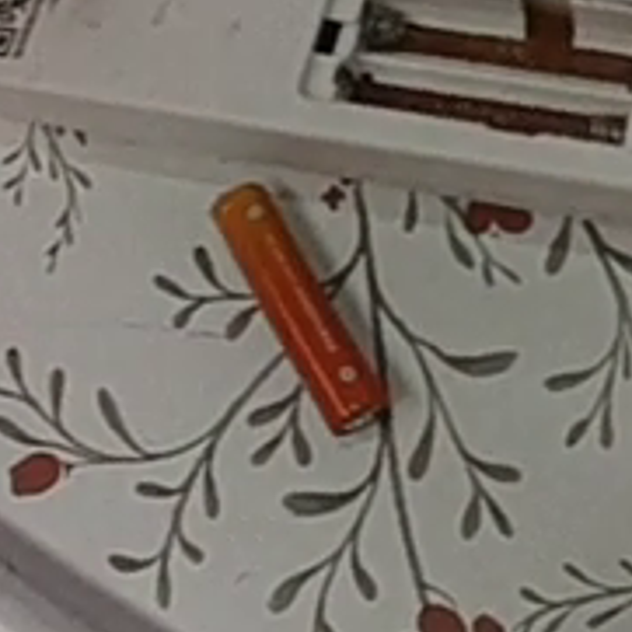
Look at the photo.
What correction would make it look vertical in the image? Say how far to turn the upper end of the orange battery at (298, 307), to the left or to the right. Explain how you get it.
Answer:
Ends: upper (233, 188); lower (365, 425)
Result: turn it right by 29 deg
